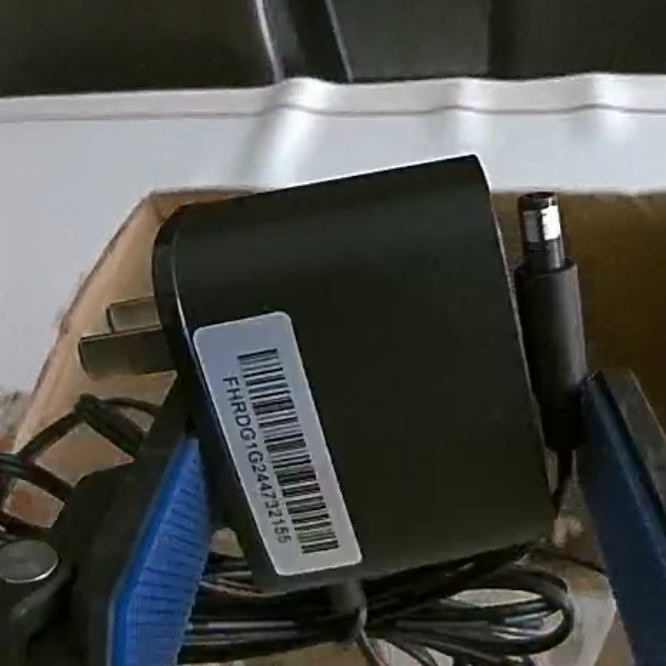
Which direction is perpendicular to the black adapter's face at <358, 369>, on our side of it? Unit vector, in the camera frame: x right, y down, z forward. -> (-0.07, 0.03, -1.00)
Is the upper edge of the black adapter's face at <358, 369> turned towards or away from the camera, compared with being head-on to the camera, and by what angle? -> Towards by 4°.
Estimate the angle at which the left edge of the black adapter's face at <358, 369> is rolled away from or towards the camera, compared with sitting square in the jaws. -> 0°.
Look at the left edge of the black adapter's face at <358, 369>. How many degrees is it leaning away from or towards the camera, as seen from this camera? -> Away by 3°.
